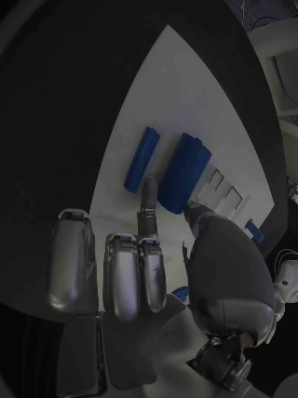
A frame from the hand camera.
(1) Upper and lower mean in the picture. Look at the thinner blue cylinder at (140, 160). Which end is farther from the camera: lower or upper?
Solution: the lower end
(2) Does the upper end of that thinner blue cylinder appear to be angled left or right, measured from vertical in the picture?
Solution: right
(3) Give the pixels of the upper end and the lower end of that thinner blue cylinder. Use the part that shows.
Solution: (153, 129) and (128, 191)
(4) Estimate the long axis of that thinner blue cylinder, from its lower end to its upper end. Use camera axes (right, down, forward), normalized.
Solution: [0.45, -0.83, -0.33]
